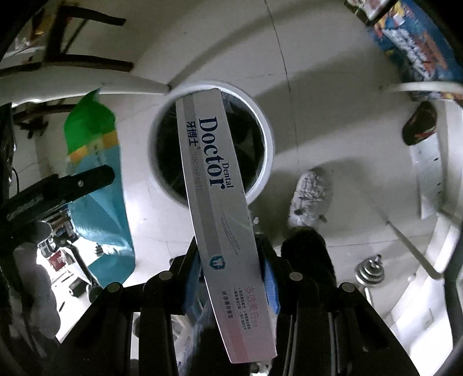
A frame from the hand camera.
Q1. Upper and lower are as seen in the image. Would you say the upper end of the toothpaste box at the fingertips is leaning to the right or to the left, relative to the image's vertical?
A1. To the left

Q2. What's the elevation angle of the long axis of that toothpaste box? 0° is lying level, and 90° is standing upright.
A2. 24°

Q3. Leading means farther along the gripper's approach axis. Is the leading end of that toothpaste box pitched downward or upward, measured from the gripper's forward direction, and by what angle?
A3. Upward by 68°

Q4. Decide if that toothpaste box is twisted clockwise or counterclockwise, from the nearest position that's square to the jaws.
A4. Counterclockwise

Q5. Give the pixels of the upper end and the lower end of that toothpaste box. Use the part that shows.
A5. (200, 90) and (253, 364)

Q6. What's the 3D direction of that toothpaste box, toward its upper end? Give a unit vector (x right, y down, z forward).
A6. [-0.19, -0.97, 0.17]

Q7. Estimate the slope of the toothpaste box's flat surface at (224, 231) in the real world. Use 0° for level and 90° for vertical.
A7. 33°

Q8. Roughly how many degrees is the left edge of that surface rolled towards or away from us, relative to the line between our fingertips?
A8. 0°

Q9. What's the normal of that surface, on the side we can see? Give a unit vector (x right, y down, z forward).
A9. [0.02, -0.17, -0.99]

